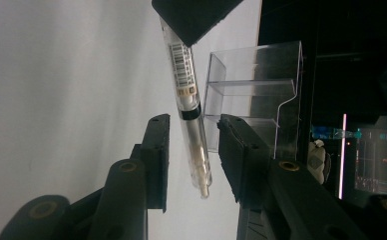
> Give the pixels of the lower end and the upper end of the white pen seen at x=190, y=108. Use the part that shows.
x=206, y=198 and x=173, y=16
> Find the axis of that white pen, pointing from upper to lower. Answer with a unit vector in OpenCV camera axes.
(0.16, 0.90, 0.42)
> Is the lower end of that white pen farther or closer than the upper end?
Farther
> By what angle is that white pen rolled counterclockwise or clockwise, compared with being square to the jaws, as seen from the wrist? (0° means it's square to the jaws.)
Counterclockwise by 12 deg
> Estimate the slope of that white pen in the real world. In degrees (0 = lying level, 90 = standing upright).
1 deg
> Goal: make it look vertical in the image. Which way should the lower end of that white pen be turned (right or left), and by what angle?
Turn it left by 10 deg
